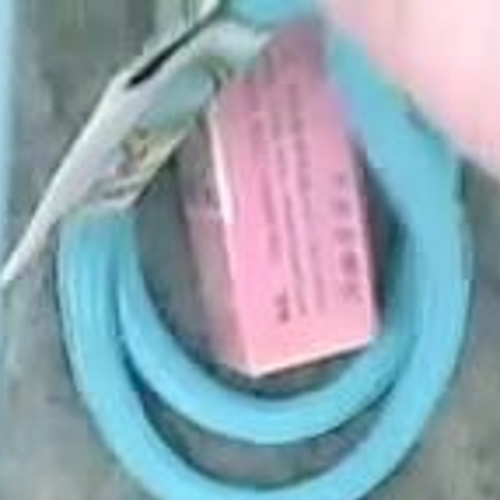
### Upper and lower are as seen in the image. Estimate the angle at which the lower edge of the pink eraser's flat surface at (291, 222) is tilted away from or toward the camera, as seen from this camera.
away from the camera by 5°

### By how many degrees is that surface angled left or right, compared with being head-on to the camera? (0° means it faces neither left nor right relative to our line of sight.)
right by 14°

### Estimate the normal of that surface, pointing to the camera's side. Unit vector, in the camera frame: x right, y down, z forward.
[0.22, 0.09, -0.97]

